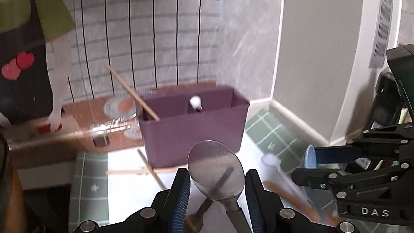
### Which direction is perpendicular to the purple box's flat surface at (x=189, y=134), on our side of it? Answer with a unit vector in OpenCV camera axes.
(0.35, 0.52, -0.78)

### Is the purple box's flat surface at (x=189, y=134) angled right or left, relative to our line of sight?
right

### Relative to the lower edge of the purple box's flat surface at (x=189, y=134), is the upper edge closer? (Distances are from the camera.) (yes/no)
yes

